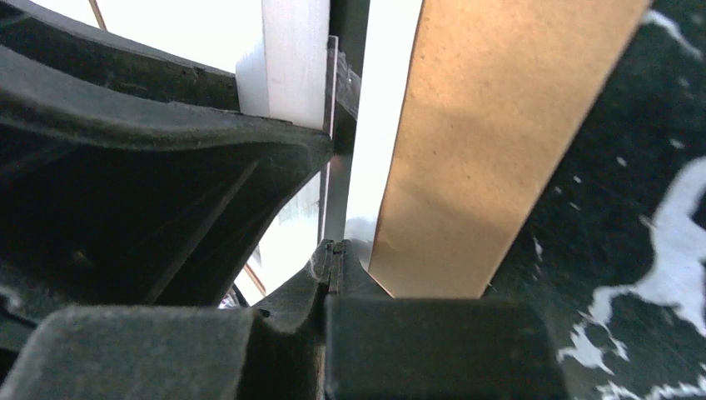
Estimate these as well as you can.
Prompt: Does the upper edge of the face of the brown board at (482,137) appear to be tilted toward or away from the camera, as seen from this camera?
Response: Toward the camera

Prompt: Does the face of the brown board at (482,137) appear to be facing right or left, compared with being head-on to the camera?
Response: Left

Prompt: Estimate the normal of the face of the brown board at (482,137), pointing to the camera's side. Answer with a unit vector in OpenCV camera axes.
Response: x=-0.70, y=0.44, z=-0.56

